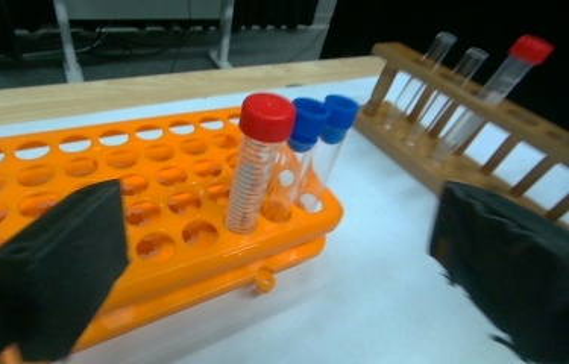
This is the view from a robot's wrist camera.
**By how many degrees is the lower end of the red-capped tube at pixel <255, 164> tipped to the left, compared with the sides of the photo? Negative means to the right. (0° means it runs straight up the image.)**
16

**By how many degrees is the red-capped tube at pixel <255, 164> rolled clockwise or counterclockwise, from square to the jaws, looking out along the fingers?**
clockwise by 12 deg

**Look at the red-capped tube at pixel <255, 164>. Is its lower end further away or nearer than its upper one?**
further away

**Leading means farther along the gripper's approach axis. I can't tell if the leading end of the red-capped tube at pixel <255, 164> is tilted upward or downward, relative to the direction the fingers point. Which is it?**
downward

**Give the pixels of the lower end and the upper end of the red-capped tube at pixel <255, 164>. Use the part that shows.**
<236, 232> and <274, 94>

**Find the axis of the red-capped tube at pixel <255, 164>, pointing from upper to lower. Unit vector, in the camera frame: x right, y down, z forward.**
x=-0.26, y=0.68, z=0.69

